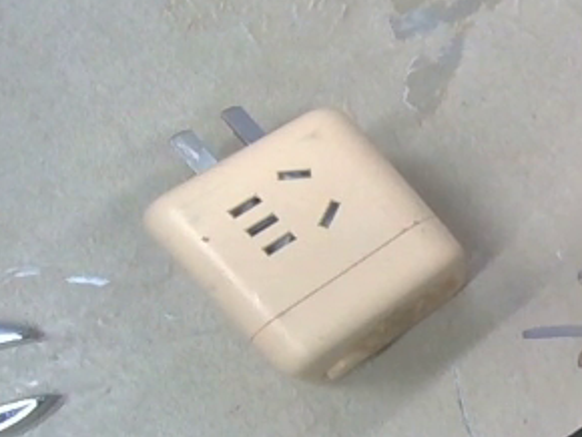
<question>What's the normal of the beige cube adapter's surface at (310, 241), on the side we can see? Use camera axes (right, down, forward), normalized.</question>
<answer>(-0.16, -0.23, -0.96)</answer>
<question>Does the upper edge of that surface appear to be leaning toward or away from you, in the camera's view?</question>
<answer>Away.</answer>
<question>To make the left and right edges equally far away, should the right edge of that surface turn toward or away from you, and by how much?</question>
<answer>Turn it away from me by 8 degrees.</answer>
